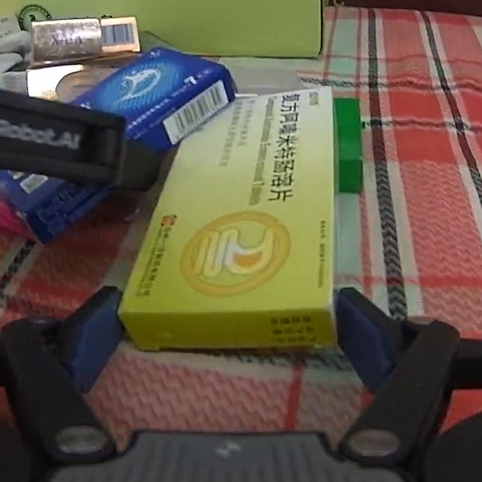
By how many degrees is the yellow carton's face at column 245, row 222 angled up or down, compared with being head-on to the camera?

45° up

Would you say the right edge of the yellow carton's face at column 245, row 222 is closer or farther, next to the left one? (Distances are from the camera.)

closer

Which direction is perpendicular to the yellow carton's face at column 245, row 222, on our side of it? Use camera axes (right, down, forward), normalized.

x=-0.21, y=-0.67, z=-0.71

